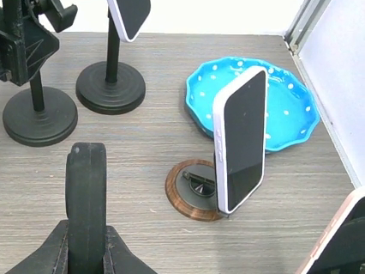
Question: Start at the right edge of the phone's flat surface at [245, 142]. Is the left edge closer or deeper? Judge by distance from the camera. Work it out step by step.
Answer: Normal (right, down, forward): [0.78, 0.25, -0.57]
Result: Closer.

